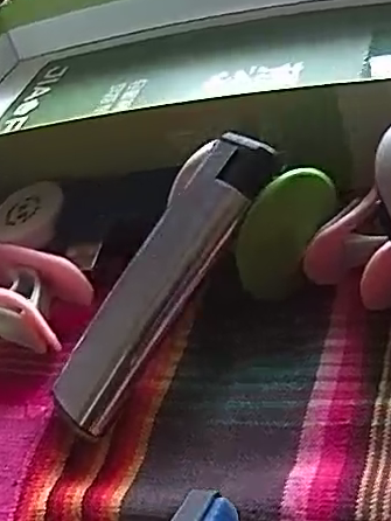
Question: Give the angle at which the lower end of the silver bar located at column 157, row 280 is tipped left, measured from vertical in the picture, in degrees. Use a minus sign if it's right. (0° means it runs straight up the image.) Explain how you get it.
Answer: Ends: lower column 67, row 429; upper column 255, row 136
Result: 33

